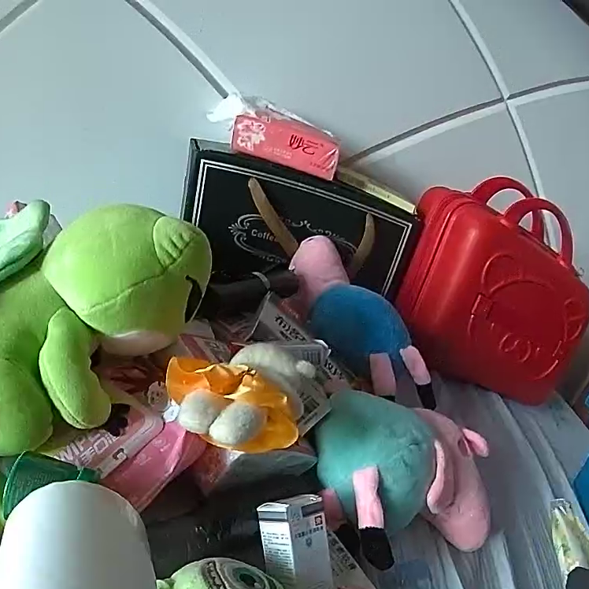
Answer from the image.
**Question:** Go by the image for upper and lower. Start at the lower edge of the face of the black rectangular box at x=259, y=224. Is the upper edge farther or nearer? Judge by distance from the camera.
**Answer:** Nearer.

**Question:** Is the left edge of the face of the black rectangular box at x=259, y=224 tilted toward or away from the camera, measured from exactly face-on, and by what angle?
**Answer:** Toward the camera by 5°.

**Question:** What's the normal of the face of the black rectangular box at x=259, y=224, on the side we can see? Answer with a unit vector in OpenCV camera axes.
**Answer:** [0.12, 0.44, -0.89]

